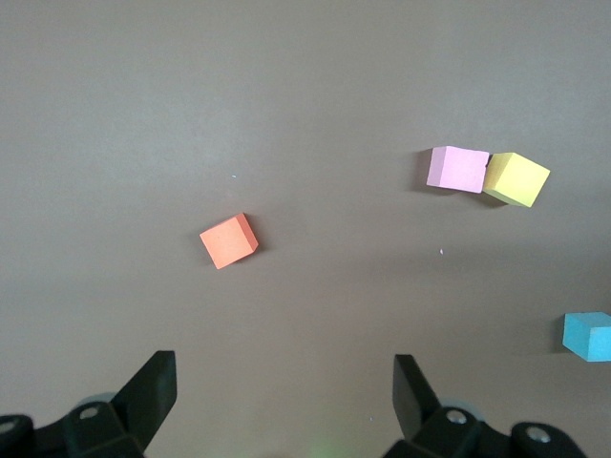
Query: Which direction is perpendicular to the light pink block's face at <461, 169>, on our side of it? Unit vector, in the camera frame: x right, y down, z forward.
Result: x=-0.01, y=0.14, z=-0.99
